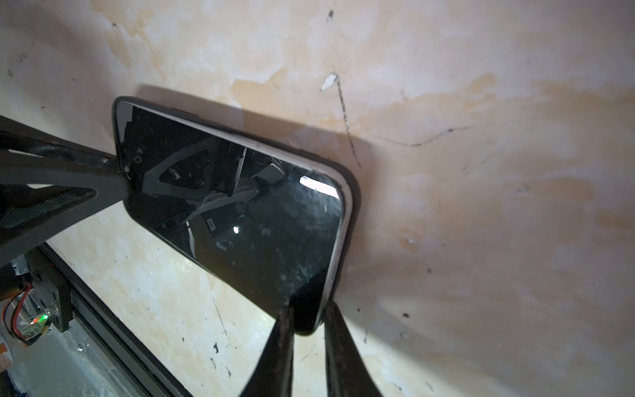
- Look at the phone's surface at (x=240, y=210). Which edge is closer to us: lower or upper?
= upper
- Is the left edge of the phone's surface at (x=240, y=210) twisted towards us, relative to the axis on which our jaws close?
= no
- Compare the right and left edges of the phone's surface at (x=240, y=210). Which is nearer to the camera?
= right
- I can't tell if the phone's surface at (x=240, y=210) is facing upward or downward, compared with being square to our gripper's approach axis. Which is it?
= up
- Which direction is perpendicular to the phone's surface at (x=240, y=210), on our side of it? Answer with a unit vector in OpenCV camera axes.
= x=-0.40, y=0.24, z=-0.88
